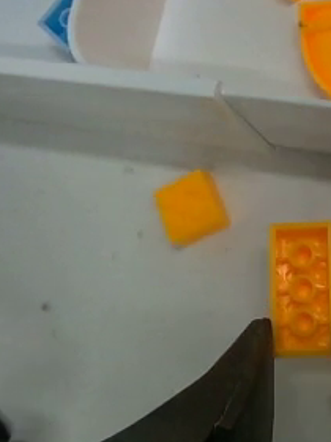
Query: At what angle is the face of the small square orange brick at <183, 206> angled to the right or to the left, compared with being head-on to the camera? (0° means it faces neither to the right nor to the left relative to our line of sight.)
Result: left by 28 deg
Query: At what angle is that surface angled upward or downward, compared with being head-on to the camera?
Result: up by 7 deg
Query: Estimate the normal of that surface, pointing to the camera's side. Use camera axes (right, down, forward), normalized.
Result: x=-0.49, y=-0.09, z=-0.87
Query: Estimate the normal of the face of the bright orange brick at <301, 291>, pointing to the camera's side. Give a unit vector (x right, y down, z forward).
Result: x=-0.20, y=-0.33, z=-0.92
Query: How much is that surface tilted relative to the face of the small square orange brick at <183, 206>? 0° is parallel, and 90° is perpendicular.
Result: 22 deg
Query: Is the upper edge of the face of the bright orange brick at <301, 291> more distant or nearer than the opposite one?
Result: more distant
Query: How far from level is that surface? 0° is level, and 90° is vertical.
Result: 18 deg
